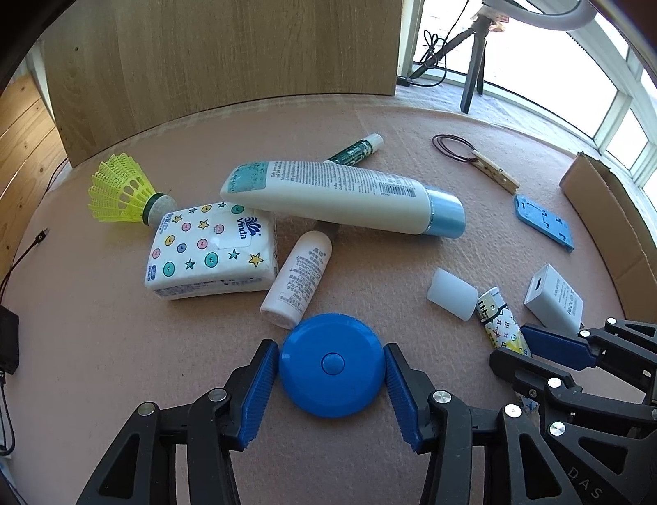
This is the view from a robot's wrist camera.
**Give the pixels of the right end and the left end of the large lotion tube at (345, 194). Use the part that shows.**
(466, 223) and (221, 180)

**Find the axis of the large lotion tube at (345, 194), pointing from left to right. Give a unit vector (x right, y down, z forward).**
x=0.98, y=0.13, z=0.14

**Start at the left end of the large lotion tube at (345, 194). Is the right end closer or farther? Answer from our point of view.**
farther

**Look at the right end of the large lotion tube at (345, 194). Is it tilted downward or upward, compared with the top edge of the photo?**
down

